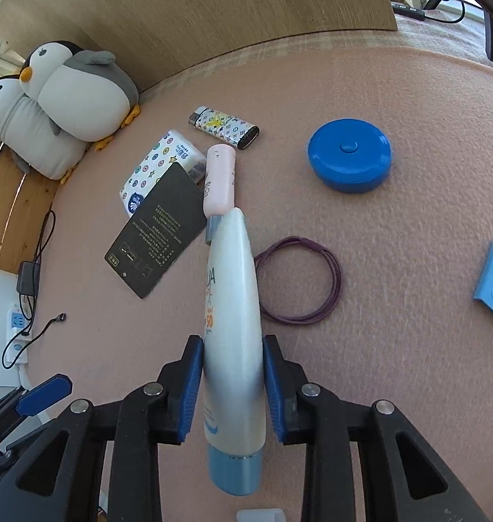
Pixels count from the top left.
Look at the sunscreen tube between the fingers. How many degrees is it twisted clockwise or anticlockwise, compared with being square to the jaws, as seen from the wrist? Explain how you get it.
Ends: upper <230, 208>; lower <236, 495>
Axis, lower to upper (right, down, forward): (-0.04, -0.94, 0.34)
Fingers: (-0.06, -0.19, 0.98)
Result: 2° anticlockwise
